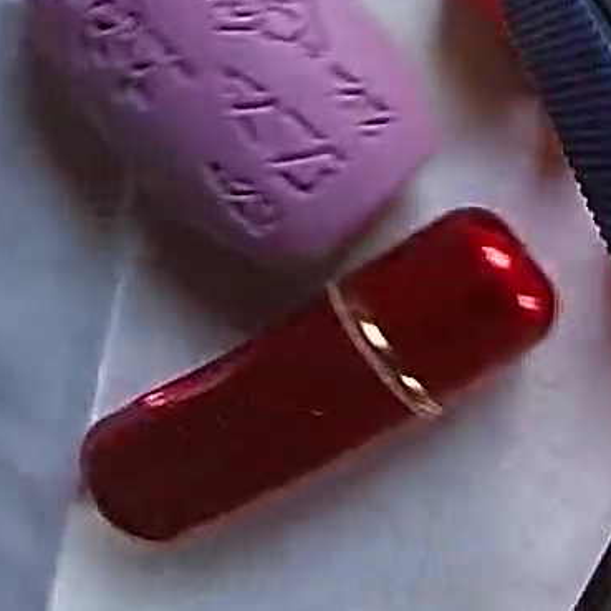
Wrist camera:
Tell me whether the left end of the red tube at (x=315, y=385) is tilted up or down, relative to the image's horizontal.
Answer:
Down
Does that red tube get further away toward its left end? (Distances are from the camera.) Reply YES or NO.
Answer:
YES
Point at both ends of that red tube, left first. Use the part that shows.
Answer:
(x=90, y=495) and (x=526, y=249)
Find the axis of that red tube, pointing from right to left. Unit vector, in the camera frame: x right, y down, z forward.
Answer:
(-0.81, 0.53, 0.25)
